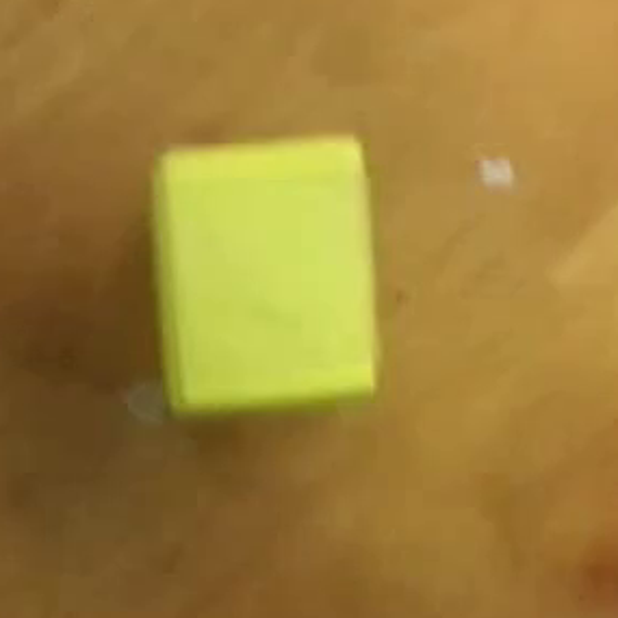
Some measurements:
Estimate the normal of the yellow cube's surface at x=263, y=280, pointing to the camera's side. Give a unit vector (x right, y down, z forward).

x=0.15, y=-0.02, z=-0.99

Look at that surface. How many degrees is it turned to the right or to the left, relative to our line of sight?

right by 7 deg

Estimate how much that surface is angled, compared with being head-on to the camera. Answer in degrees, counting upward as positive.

2

